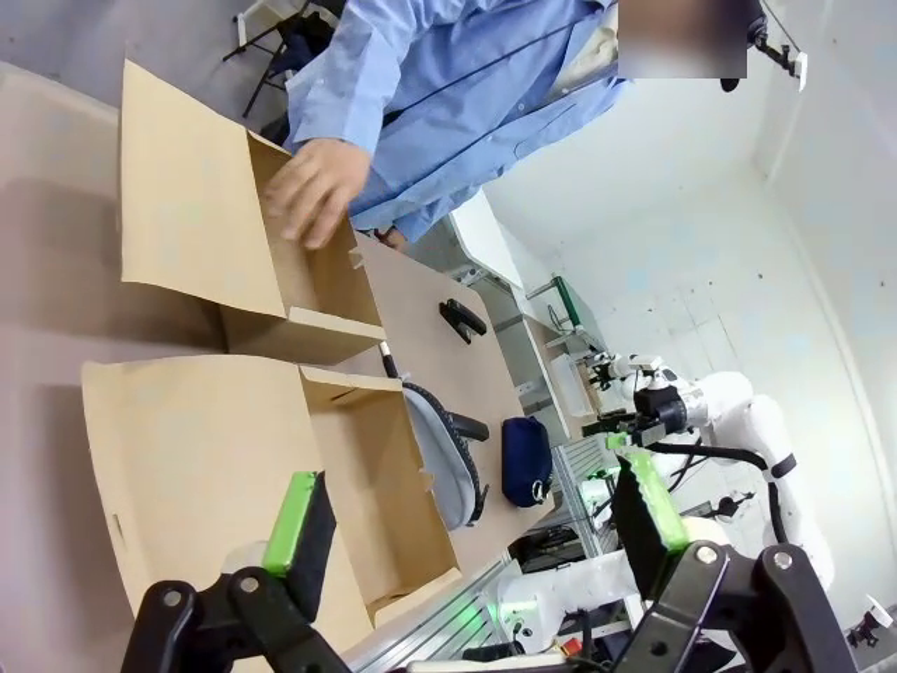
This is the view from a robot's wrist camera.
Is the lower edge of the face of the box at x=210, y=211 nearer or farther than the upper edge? Nearer
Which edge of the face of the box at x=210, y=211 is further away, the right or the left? Right
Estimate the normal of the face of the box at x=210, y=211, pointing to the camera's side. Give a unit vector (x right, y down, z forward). (0.88, -0.40, -0.27)
